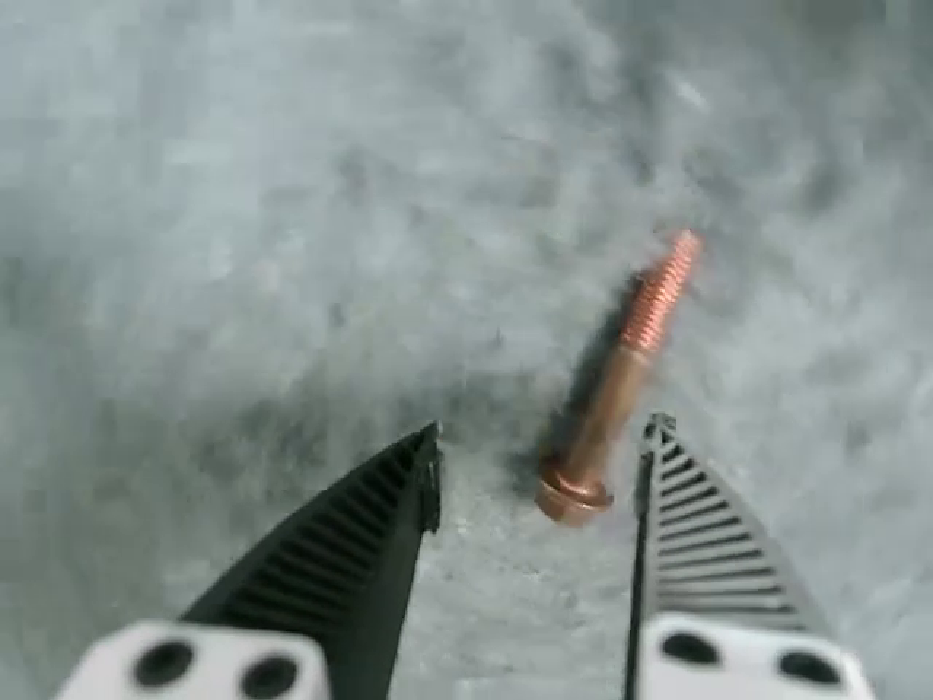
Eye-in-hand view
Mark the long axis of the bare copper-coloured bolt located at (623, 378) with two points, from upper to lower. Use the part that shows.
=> (687, 230) and (561, 523)
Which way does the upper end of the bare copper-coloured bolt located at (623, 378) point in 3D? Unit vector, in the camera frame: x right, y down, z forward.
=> (0.31, -0.90, -0.30)
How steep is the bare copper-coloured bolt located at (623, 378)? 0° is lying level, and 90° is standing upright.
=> 7 degrees
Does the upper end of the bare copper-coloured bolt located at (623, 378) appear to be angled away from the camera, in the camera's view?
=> no
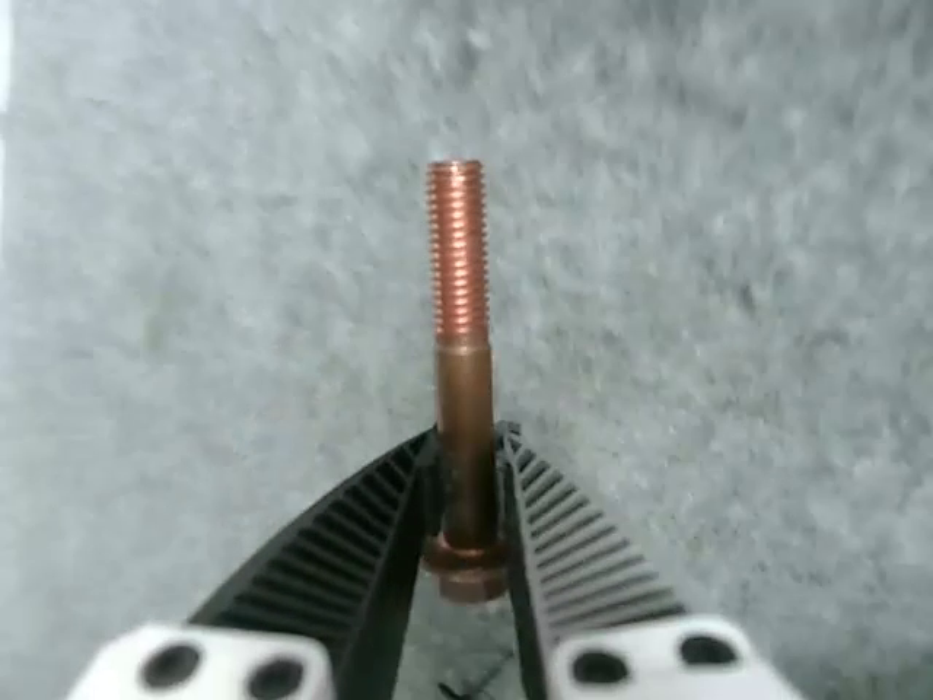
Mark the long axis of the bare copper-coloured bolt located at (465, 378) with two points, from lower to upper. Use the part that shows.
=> (475, 601) and (456, 160)
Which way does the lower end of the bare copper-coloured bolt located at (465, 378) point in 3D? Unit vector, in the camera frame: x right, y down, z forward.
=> (0.04, 0.99, 0.15)
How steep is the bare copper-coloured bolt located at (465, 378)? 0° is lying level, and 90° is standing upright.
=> 1 degree
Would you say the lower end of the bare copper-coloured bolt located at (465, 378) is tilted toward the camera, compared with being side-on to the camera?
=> no
